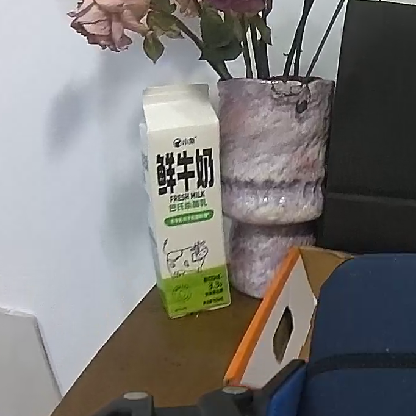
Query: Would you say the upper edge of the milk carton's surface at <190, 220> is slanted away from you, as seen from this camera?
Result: No
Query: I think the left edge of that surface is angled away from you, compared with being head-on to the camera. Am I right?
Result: No
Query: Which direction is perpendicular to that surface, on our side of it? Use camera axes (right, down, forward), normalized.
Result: [0.25, 0.26, -0.93]
